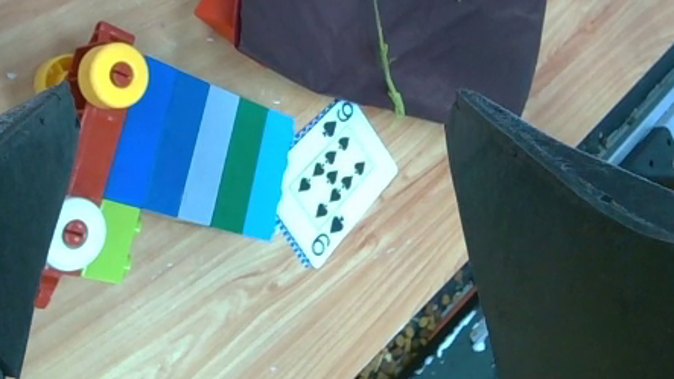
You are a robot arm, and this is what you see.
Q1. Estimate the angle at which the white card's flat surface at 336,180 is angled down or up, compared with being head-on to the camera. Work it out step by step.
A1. Normal (right, down, forward): (0.63, 0.01, -0.77)
Result: 0°

